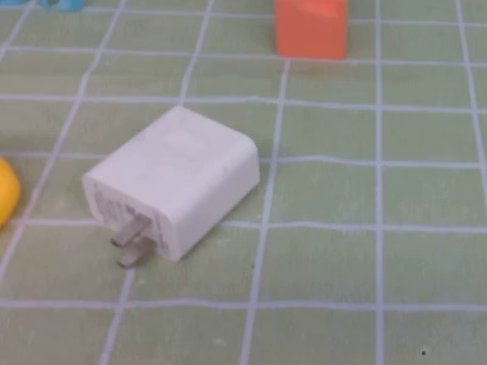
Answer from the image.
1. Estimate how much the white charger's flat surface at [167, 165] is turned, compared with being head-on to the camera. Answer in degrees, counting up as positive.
47
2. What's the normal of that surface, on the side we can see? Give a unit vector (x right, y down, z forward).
(-0.05, -0.72, -0.70)
